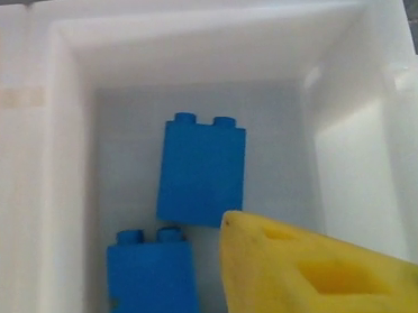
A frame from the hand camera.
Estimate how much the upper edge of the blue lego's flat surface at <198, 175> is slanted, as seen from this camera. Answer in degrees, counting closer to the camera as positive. -5
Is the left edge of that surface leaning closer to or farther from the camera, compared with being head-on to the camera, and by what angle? 6 degrees closer
